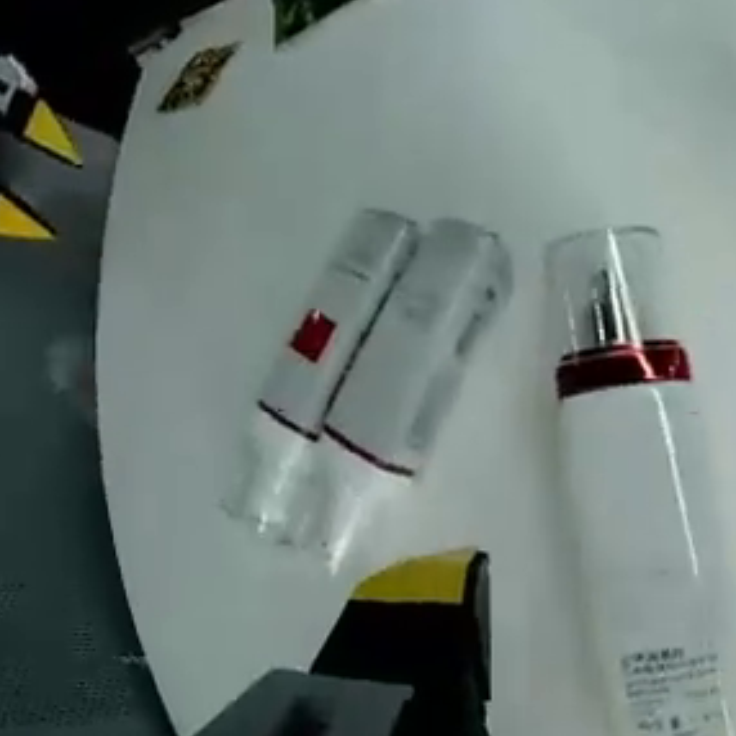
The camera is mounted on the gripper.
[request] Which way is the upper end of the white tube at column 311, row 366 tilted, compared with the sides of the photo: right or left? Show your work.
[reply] Ends: upper column 392, row 209; lower column 250, row 530
Result: Right.
